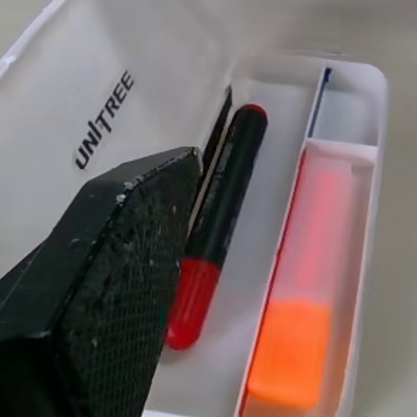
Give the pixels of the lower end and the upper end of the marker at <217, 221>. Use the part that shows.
<176, 349> and <254, 104>

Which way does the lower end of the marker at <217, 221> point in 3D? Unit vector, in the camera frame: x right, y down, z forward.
[-0.26, 0.82, -0.51]

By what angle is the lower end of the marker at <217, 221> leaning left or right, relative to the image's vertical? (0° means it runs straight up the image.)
left by 18 degrees

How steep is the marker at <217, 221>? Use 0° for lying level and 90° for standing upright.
2 degrees

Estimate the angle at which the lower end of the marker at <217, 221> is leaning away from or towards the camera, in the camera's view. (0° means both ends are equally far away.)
towards by 31 degrees

